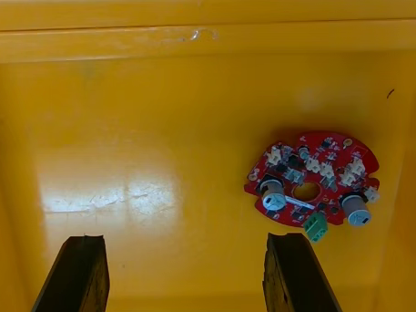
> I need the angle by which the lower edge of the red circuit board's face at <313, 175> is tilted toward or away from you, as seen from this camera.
40° away.
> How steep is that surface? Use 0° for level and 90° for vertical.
5°.
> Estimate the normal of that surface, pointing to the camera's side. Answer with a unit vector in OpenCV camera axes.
(0.02, 0.59, -0.81)
